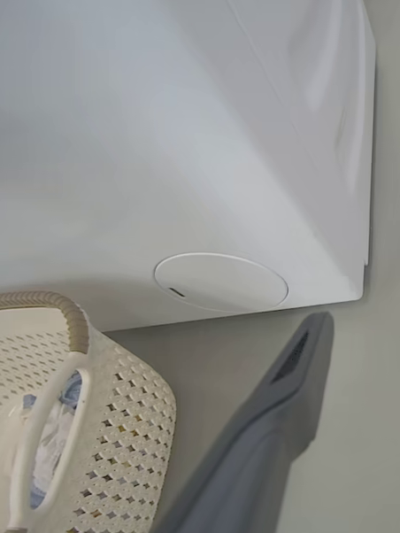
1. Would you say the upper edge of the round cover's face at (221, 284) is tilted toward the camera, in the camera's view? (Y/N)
Y
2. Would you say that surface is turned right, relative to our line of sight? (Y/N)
N
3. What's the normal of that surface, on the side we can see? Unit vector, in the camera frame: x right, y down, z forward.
x=-0.19, y=0.87, z=-0.46
